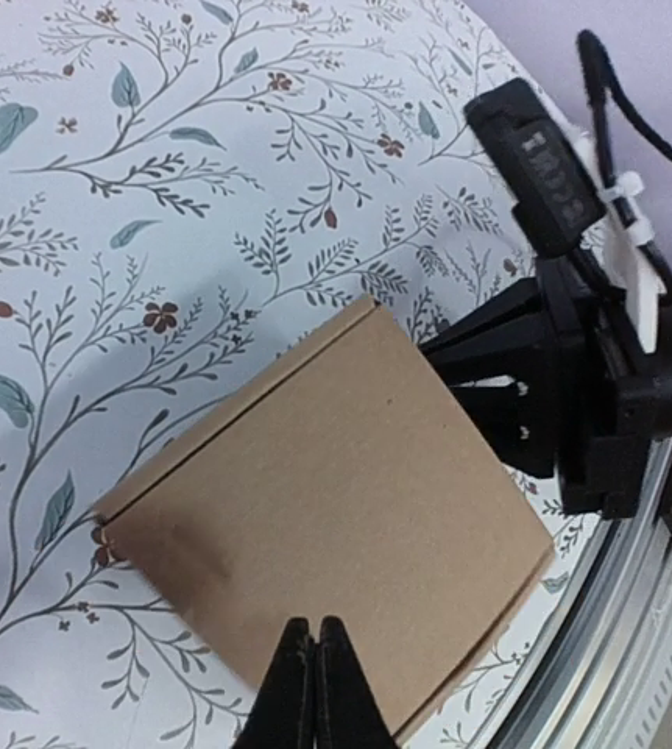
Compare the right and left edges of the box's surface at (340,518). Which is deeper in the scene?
the right edge
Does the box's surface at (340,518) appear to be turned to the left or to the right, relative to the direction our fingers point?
to the right
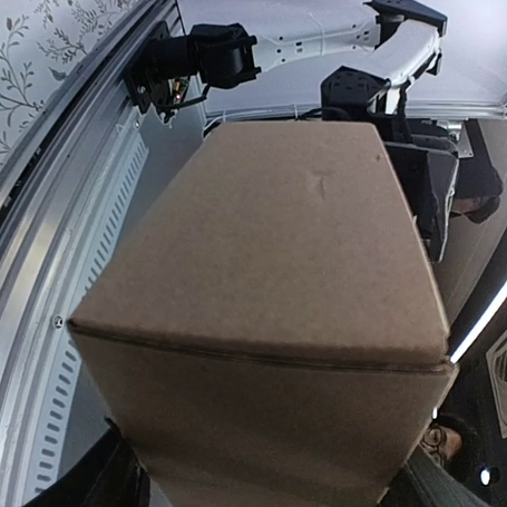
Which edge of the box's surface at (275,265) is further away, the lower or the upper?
the upper edge
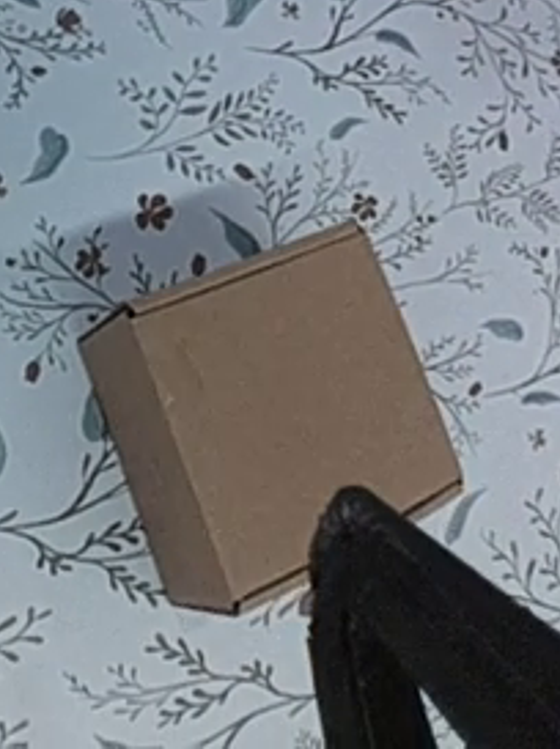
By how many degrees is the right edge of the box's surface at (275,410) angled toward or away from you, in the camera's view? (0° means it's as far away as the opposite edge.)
27° away from me
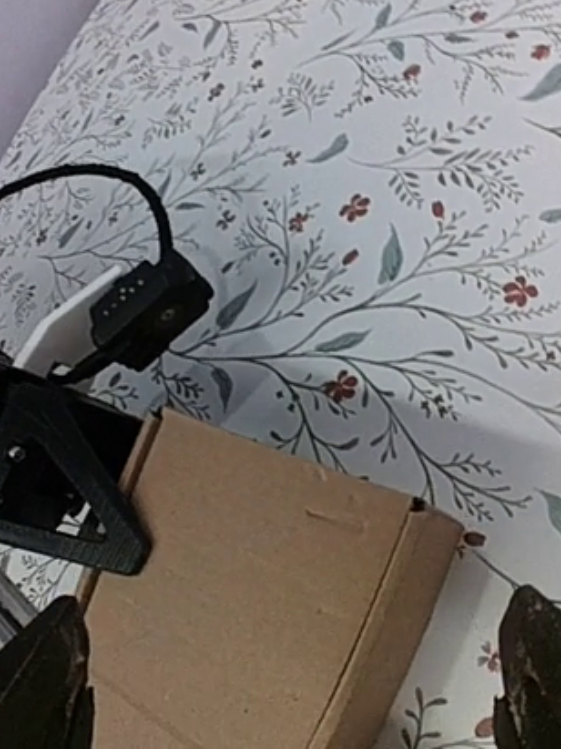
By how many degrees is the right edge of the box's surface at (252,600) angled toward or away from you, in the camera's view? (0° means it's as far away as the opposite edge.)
28° toward me
